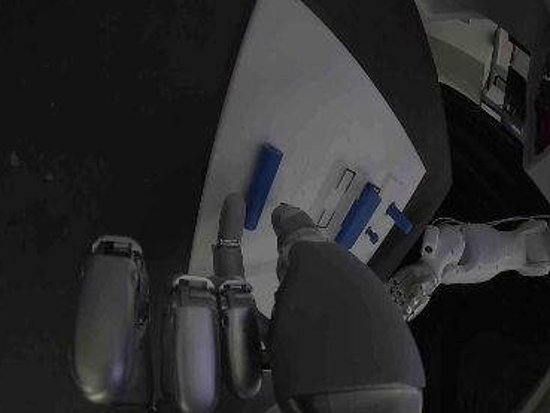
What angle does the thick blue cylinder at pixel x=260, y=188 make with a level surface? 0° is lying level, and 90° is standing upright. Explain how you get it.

Ends: upper x=273, y=146; lower x=247, y=229
Axis, lower to upper (right, down, forward): (0.38, -0.85, -0.36)
Up: (0.48, 0.58, -0.66)
Result: 4 degrees

